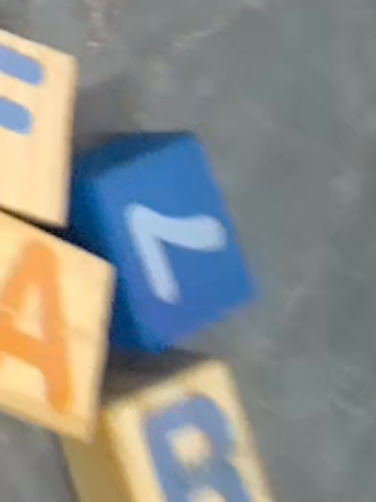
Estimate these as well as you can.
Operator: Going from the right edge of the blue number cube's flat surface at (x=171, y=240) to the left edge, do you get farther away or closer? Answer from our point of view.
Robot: closer
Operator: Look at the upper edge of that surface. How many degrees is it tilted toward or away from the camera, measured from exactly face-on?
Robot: away by 1°
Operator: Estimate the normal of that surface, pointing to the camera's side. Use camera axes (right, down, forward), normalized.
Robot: [0.76, -0.01, -0.65]
